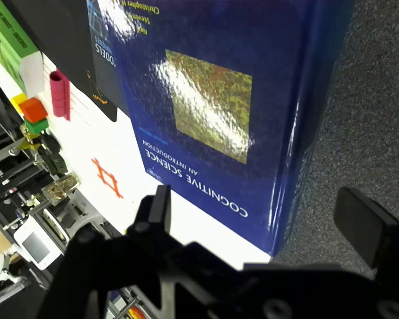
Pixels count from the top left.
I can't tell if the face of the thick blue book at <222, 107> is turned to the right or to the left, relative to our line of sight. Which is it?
To the left

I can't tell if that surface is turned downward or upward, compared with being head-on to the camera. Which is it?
Downward

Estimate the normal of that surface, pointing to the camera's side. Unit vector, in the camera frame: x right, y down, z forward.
[-0.65, 0.55, -0.52]

